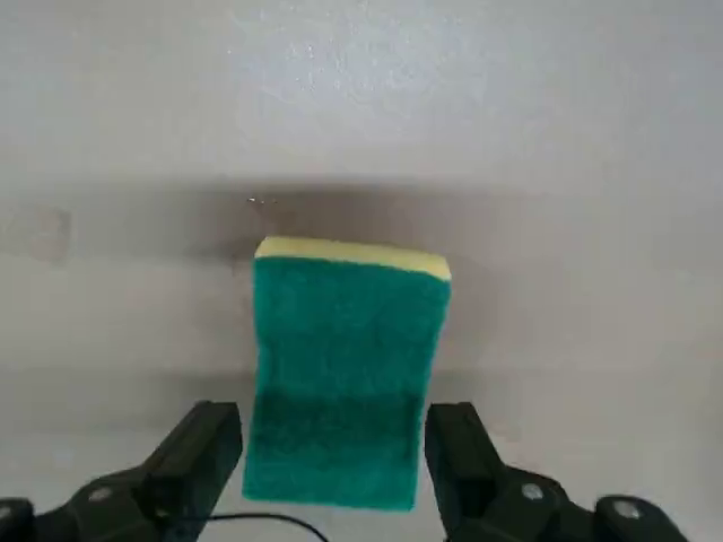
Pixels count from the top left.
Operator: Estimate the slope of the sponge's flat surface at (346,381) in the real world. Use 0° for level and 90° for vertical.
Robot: 1 degree.
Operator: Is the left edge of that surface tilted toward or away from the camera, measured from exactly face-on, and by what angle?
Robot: 0 degrees.
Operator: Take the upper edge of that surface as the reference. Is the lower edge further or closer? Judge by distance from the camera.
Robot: Further.
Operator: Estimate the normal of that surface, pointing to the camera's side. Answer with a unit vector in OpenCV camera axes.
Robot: [0.04, 0.28, -0.96]
